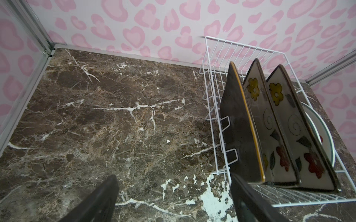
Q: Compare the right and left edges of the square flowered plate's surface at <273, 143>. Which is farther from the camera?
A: Left
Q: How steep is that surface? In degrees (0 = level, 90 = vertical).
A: 67°
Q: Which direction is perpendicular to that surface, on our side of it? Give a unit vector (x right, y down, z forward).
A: (-0.99, 0.02, 0.16)
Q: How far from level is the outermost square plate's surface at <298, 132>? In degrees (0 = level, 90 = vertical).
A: 63°
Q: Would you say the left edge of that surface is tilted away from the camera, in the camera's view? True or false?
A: True
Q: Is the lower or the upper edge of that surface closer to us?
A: Upper
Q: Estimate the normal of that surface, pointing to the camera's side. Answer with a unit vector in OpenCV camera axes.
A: (-0.97, 0.08, 0.21)
